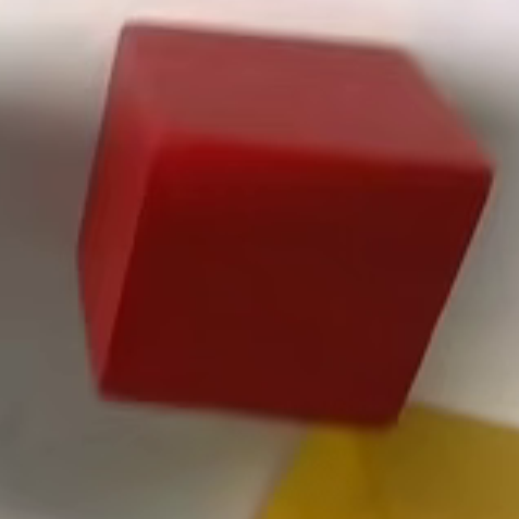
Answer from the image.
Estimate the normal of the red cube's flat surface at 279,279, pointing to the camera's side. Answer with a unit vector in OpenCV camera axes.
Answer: x=0.16, y=0.49, z=-0.86
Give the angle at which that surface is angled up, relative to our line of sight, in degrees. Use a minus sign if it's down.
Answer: -31
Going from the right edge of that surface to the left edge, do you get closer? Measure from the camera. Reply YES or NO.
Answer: YES
